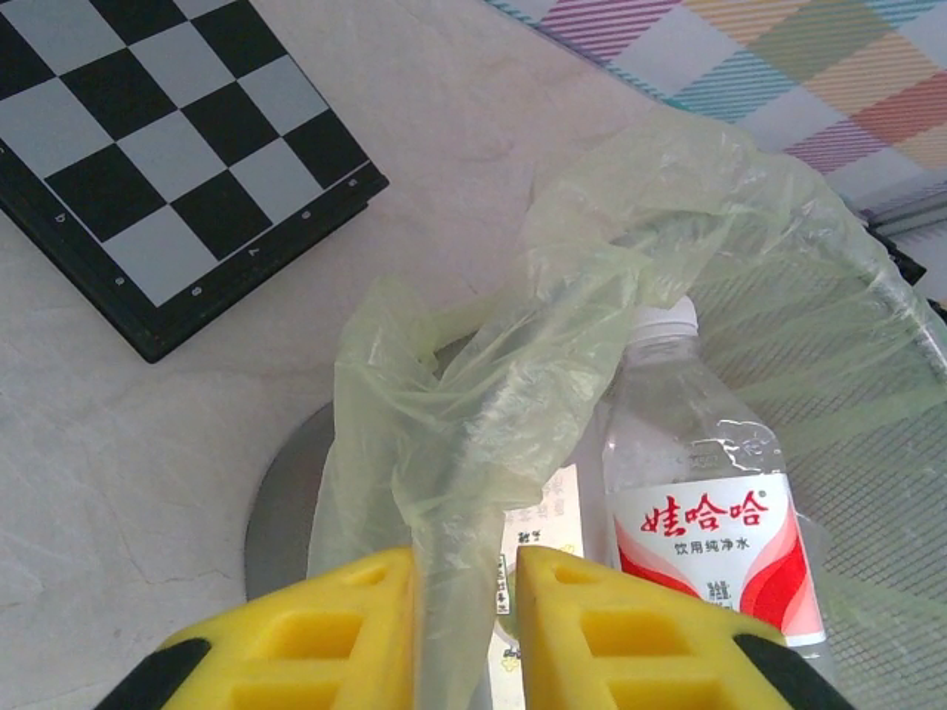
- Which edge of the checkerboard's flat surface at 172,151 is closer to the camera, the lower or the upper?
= Lower.
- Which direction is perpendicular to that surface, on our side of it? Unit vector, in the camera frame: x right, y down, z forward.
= (0.51, -0.14, -0.85)
